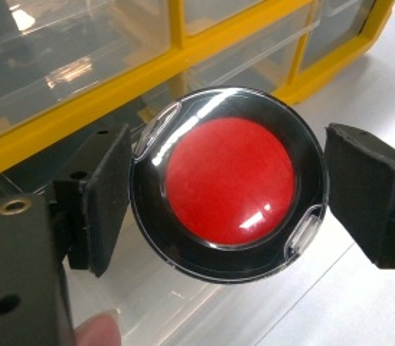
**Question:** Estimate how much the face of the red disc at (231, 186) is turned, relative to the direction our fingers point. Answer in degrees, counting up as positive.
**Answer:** 26

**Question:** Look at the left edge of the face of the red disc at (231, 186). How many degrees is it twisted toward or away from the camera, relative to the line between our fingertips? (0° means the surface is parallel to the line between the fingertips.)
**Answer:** 1 deg toward the camera

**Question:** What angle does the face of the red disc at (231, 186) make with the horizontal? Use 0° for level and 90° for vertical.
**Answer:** 24 deg

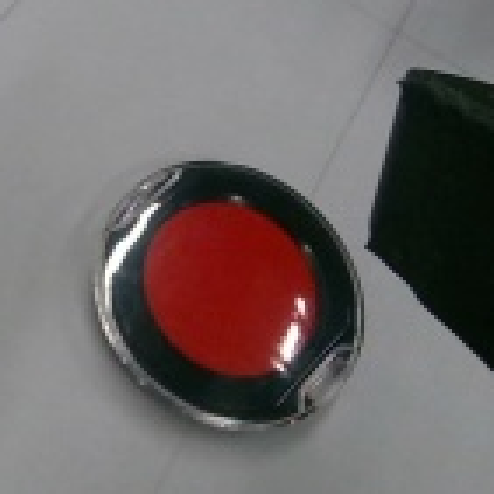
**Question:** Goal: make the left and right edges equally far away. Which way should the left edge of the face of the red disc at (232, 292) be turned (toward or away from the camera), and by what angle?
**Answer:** turn it 24 deg away from the camera

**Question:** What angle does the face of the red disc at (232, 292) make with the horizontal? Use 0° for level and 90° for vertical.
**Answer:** 2 deg

